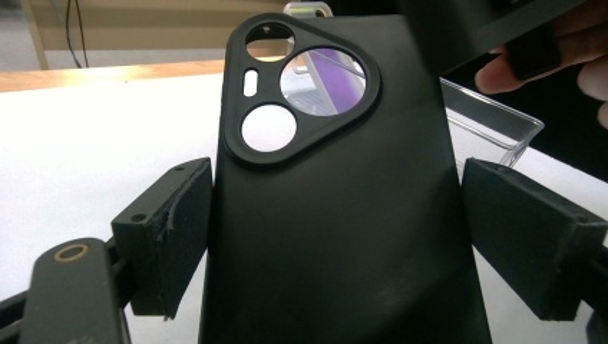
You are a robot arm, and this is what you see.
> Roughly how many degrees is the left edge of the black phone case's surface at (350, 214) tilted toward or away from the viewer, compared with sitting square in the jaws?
1° toward the viewer.
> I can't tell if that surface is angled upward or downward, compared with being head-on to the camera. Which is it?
Upward.
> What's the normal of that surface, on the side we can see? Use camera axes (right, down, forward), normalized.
x=0.01, y=-0.38, z=-0.92
